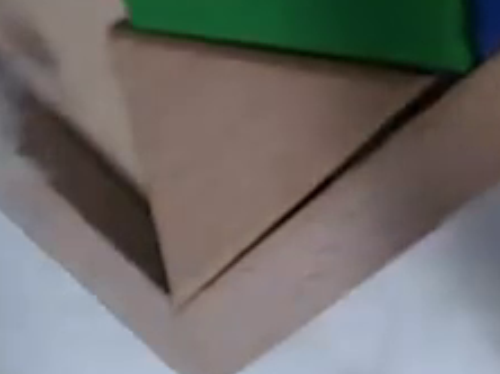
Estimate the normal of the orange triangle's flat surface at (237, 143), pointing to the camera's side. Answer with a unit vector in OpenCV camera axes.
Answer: x=-0.57, y=0.47, z=-0.68
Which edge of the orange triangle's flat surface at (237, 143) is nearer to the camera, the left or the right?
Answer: Right
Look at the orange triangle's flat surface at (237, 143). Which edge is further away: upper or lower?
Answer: Lower
